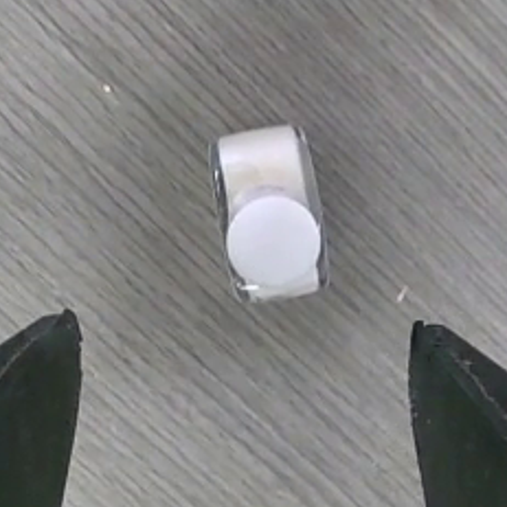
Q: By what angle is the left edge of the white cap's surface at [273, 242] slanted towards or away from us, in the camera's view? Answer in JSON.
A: {"direction": "towards", "degrees": 3}
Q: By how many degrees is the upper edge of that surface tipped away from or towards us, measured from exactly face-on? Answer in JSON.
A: {"direction": "towards", "degrees": 9}
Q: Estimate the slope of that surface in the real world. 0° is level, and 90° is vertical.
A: 2°
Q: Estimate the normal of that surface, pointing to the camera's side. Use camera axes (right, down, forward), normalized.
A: [0.03, 0.17, -0.98]
